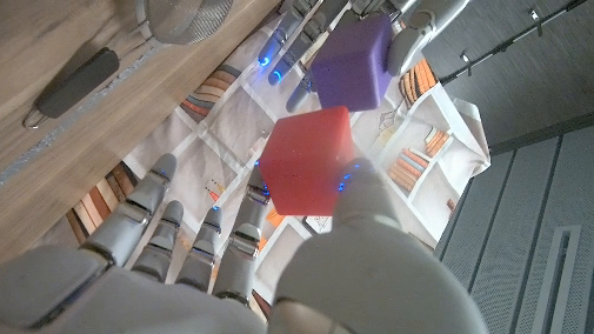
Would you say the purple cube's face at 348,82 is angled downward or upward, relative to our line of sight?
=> Downward.
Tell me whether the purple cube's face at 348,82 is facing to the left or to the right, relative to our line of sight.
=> To the left.
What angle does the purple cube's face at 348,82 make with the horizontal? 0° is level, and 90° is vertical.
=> 85 degrees.
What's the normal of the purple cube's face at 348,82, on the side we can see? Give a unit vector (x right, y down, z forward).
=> x=-0.39, y=0.68, z=-0.62
